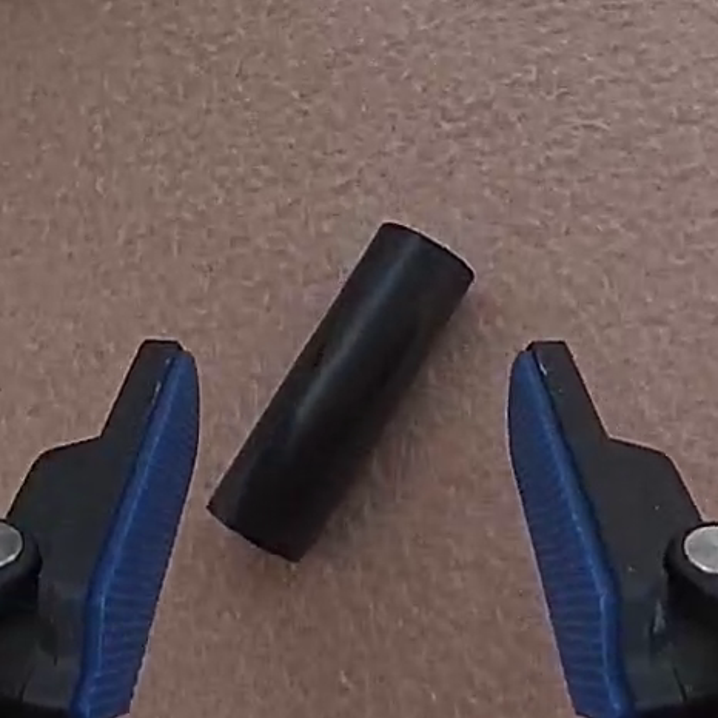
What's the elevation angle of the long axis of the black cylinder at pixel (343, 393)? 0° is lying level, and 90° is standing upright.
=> 1°
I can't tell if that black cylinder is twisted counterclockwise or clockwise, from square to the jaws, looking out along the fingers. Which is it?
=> clockwise
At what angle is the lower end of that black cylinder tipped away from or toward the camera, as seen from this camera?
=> toward by 3°
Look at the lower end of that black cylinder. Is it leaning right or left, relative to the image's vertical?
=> left
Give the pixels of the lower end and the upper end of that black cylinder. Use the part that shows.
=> (253, 544) and (431, 240)
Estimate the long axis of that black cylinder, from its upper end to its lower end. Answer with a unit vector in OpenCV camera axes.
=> [-0.50, 0.86, -0.08]
